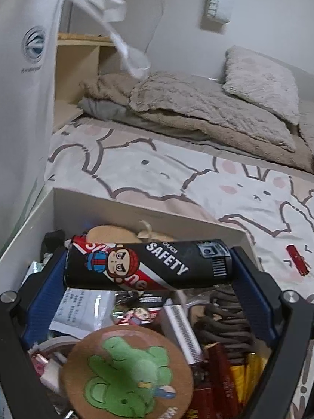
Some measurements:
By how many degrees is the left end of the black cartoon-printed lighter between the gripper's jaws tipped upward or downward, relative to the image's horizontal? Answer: down by 2 degrees
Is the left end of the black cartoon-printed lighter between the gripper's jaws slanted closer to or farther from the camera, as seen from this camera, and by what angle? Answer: 0 degrees
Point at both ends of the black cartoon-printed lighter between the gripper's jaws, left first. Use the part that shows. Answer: x=64, y=267 and x=233, y=260
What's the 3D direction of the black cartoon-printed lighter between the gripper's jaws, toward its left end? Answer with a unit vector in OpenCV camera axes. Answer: (-1.00, 0.04, -0.05)
